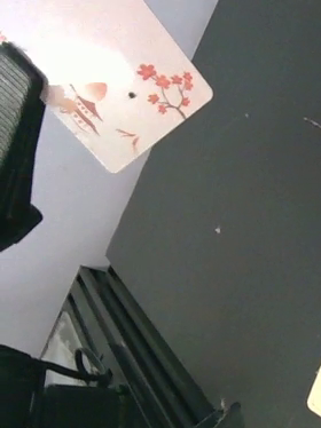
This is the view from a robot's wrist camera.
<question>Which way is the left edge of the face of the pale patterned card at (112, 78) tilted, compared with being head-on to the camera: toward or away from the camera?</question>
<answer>away</answer>
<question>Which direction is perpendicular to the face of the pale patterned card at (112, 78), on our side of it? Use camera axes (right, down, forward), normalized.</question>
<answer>[-0.28, 0.35, -0.90]</answer>
